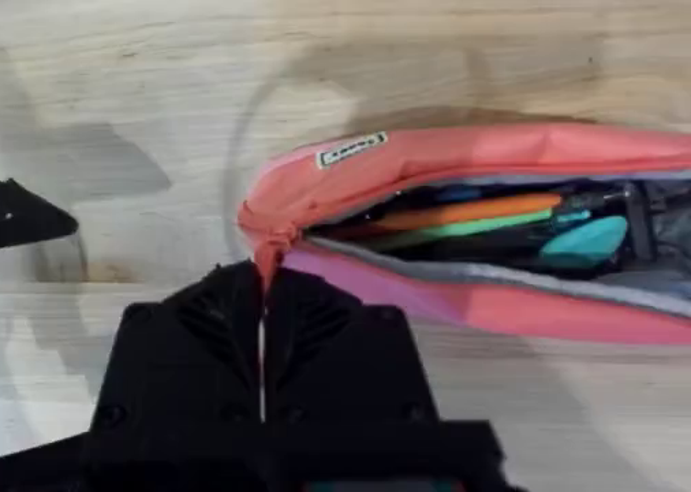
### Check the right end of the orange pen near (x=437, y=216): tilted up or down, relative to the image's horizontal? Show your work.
Ends: right (x=561, y=196); left (x=329, y=234)
Result: up

